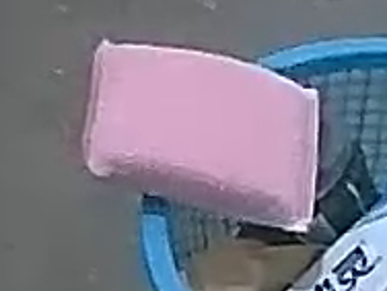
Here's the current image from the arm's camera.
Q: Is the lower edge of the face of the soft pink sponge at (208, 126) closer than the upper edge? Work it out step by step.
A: Normal (right, down, forward): x=0.26, y=-0.51, z=-0.82
Result: Yes
